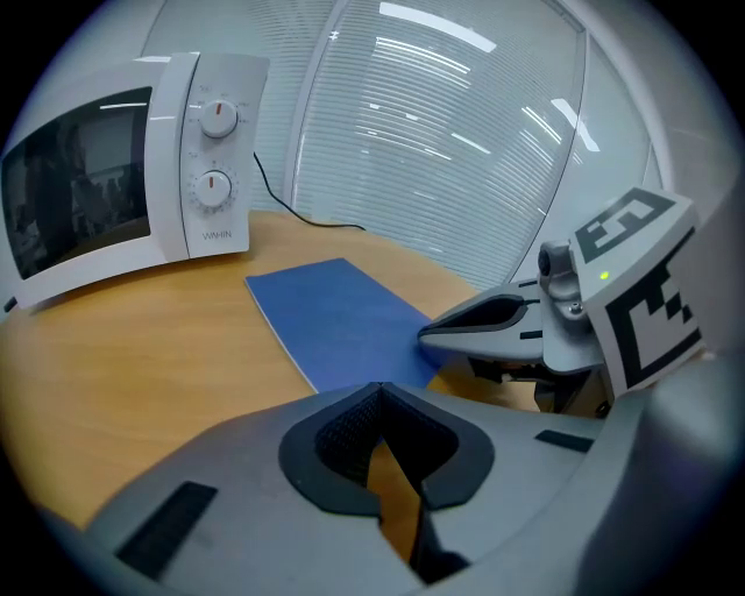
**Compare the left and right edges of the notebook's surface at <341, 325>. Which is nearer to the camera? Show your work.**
Normal (right, down, forward): x=0.23, y=-0.80, z=-0.56
Result: left

